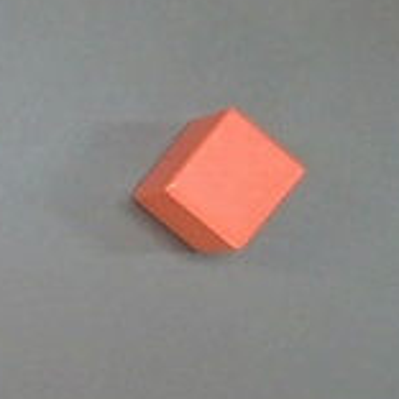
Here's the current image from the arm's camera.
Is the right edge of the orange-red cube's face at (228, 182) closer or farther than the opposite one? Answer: Farther
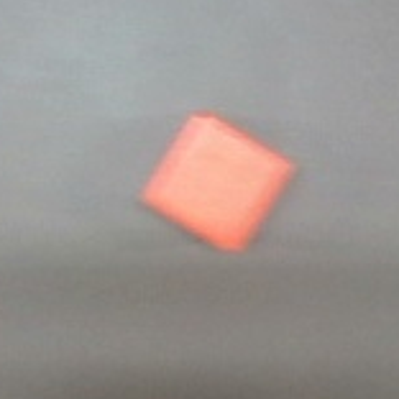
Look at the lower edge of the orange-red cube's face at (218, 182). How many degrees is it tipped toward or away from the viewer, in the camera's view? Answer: 4 degrees away
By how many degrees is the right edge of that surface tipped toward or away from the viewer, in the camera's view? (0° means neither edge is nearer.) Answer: 4 degrees away
